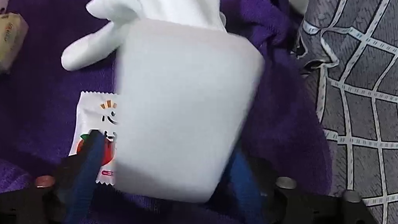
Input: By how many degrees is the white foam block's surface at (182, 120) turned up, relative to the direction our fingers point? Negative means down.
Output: -1
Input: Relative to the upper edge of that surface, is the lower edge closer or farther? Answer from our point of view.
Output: Farther
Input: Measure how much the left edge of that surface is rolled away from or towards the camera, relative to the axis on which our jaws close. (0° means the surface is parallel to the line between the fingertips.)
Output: 5° away
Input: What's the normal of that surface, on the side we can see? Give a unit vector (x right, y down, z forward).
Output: x=0.04, y=0.42, z=-0.91
